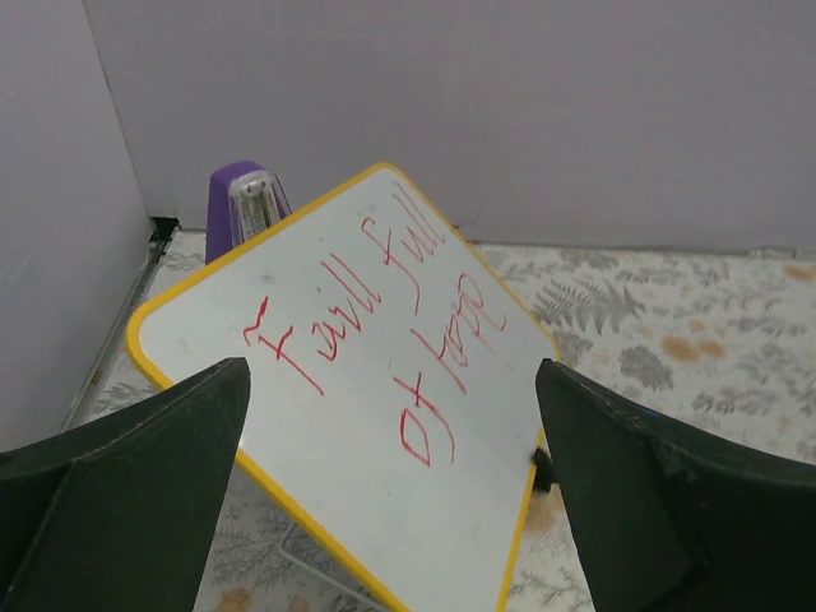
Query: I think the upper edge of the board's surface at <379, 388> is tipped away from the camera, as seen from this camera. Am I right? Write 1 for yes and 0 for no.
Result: 1
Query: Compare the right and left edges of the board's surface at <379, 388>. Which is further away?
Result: right
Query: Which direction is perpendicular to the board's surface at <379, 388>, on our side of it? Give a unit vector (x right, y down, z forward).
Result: (0.64, -0.50, -0.58)
